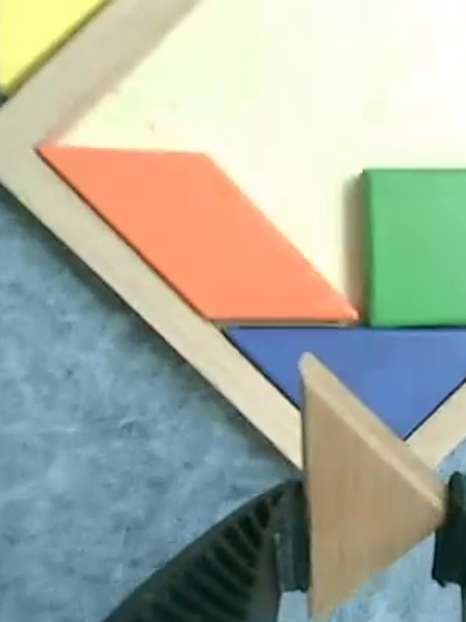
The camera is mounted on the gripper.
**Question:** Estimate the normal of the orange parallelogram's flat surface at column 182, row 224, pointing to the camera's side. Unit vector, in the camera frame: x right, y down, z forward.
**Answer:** (0.02, 0.08, -1.00)

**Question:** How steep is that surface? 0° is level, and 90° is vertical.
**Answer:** 4 degrees

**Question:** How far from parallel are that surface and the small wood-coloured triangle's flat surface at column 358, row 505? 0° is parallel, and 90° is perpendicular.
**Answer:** 5 degrees

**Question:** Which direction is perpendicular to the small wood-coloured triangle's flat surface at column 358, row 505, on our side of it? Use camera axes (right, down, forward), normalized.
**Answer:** (-0.07, 0.09, -0.99)

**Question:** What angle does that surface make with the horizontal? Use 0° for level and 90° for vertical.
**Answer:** 4 degrees

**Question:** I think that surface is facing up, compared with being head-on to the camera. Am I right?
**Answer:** no

